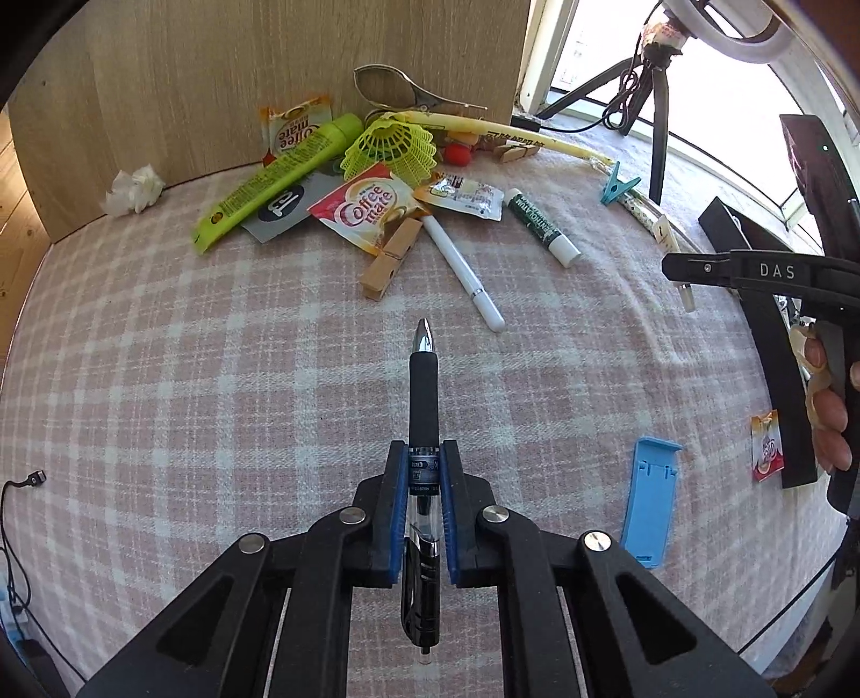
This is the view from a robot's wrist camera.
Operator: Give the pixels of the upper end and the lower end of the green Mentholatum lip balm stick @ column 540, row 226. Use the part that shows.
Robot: column 505, row 193 and column 574, row 261
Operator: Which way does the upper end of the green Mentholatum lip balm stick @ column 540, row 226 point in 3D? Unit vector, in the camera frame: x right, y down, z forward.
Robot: [-0.54, -0.79, 0.30]
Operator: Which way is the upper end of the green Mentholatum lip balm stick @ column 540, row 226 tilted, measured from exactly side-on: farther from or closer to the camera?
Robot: Farther
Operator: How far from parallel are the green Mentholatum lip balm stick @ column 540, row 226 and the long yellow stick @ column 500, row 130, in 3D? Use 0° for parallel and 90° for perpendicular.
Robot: 75°
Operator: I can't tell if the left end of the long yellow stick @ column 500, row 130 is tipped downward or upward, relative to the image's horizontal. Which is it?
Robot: Up
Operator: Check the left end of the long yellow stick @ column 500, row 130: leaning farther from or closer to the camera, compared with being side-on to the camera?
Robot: Closer
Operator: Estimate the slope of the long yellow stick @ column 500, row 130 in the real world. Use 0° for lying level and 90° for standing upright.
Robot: 10°
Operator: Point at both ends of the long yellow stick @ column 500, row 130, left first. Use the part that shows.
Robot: column 382, row 116 and column 613, row 164
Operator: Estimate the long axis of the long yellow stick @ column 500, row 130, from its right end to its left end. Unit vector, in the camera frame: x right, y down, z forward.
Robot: [-0.91, 0.17, -0.37]
